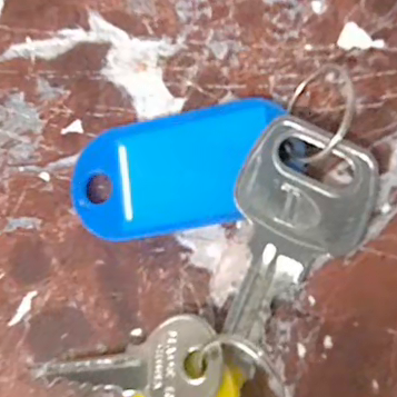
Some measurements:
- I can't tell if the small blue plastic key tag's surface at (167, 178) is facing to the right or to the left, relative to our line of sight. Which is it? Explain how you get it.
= Normal (right, down, forward): [-0.33, -0.13, -0.93]
Result: to the left
